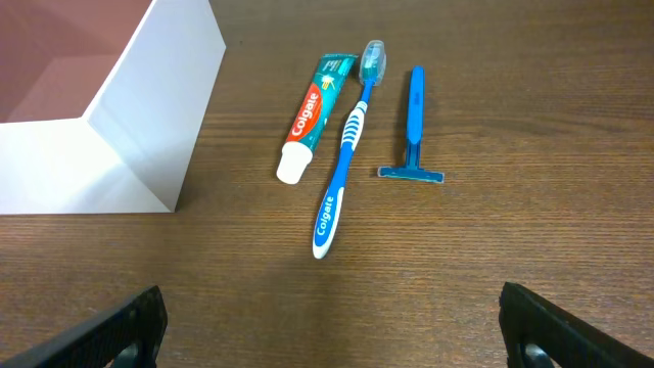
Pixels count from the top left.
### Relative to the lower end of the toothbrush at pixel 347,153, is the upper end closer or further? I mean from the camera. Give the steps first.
Ends: upper 381,41; lower 314,257
Axis, lower to upper (right, down, forward): [0.27, -0.83, 0.49]
Result: further

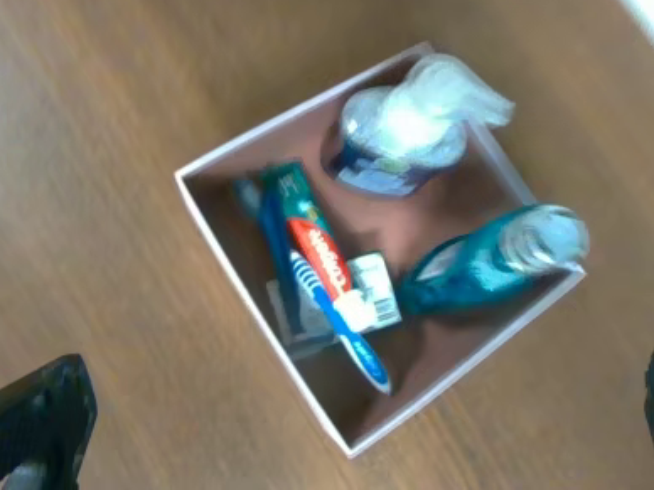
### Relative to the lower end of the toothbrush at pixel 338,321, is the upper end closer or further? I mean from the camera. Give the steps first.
Ends: upper 288,253; lower 390,393
Axis, lower to upper (right, down, forward): [-0.58, -0.77, 0.25]
Result: further

